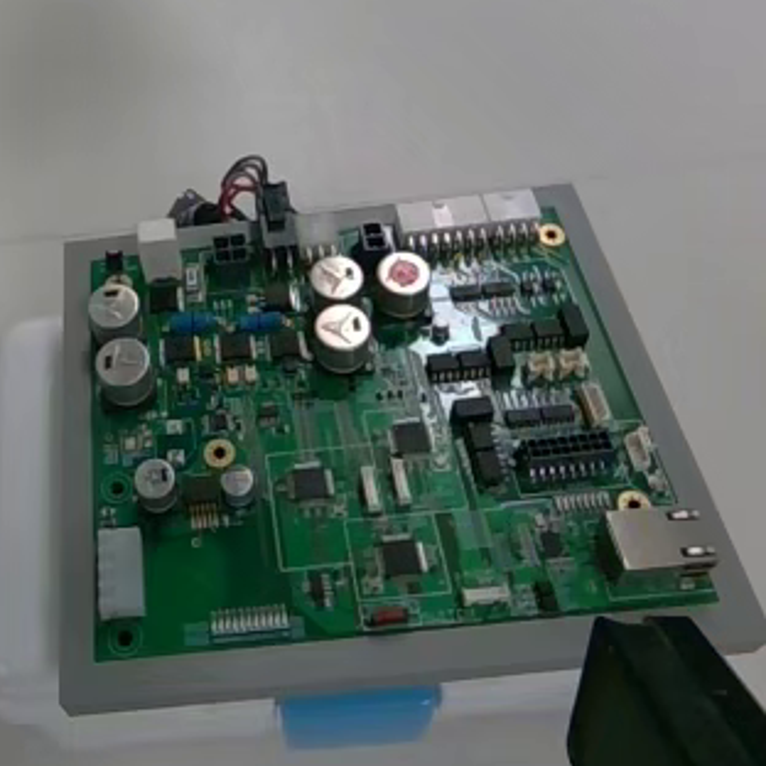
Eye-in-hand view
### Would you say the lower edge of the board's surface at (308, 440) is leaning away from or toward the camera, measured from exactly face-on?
Toward.

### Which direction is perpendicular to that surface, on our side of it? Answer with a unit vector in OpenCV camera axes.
x=0.07, y=-0.48, z=-0.88

